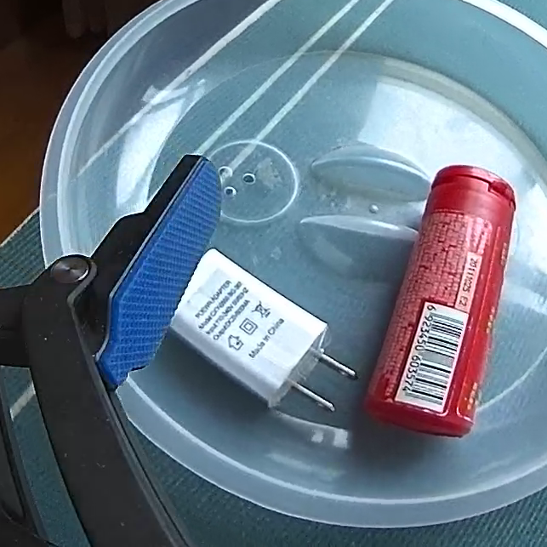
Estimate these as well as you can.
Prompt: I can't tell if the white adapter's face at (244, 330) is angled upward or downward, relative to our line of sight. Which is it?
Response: Up.

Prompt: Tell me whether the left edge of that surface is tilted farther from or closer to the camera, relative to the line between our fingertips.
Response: Closer.

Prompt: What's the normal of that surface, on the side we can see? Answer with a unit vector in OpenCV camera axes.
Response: (0.03, -0.38, -0.93)

